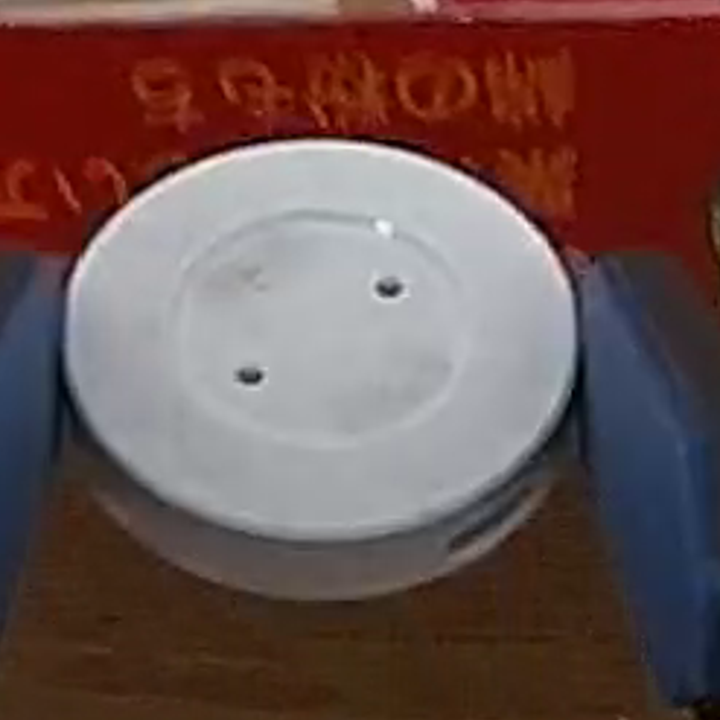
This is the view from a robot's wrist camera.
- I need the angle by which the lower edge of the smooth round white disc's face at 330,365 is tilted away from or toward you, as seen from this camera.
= 41° toward.
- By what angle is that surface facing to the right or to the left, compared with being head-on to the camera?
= 2° right.
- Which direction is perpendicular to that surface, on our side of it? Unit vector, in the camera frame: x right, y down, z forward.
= (0.03, -0.66, -0.75)
